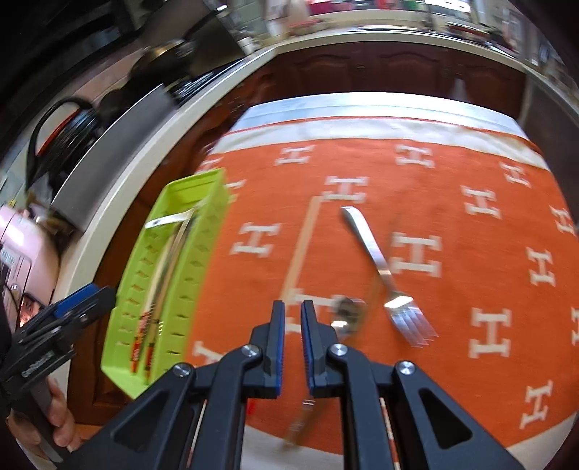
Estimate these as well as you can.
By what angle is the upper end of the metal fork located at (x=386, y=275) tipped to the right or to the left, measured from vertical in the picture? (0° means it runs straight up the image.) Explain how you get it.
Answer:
Ends: upper (x=346, y=204); lower (x=420, y=348)
Result: Left by 27°.
